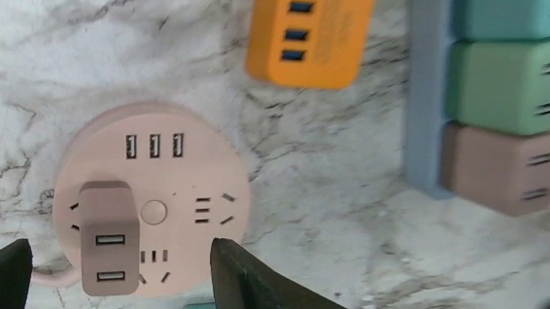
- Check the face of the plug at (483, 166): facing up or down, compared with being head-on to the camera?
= down
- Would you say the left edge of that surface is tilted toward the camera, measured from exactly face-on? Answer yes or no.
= no
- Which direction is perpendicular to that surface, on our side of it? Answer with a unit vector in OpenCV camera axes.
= (-0.89, 0.20, -0.41)
